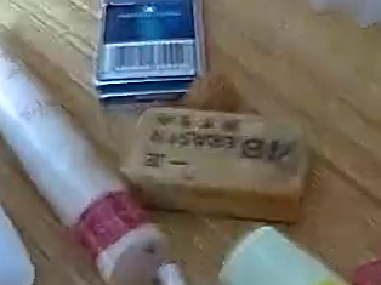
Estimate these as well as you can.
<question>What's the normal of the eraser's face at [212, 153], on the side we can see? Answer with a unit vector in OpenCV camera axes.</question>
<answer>[-0.03, -0.71, -0.70]</answer>
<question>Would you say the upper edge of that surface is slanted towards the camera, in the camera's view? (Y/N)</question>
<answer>N</answer>
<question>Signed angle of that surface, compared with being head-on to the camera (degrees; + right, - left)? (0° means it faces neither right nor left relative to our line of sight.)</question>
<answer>0</answer>
